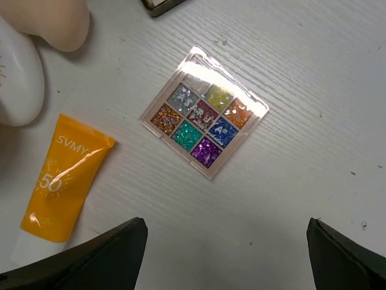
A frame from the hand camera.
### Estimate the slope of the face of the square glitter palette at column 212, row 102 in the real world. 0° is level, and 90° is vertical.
2°.

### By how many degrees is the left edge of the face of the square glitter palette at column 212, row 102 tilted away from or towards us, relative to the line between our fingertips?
Towards by 1°.

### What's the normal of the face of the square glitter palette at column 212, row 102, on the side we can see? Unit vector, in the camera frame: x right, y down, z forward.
[-0.14, -0.04, -0.99]

